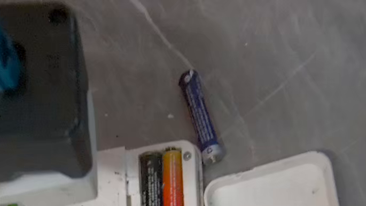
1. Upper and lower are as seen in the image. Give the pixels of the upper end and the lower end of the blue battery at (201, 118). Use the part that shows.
(185, 71) and (215, 162)
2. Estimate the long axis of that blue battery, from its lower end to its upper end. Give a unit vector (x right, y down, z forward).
(-0.34, -0.81, 0.49)
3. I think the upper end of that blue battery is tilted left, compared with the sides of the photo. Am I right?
yes
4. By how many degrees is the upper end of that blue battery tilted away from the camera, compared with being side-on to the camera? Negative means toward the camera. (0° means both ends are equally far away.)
27
